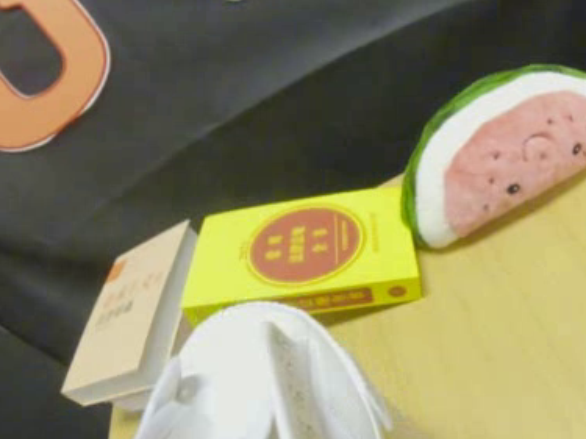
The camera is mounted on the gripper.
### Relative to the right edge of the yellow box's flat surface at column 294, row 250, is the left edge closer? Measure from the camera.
no

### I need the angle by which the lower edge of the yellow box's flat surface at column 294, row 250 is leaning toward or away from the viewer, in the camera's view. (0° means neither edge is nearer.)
toward by 44 deg

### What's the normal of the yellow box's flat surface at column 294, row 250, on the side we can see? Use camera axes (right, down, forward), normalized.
[-0.20, -0.73, -0.66]

